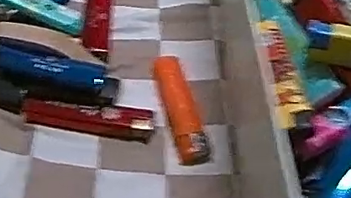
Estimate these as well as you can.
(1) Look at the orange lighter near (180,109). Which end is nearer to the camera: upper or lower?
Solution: the lower end
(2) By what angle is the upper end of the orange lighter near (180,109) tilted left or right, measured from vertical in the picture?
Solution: left by 18°
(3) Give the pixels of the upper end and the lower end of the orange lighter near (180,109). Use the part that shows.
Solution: (163,55) and (198,163)
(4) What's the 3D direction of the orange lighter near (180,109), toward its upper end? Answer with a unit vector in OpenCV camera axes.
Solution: (-0.24, -0.77, 0.59)
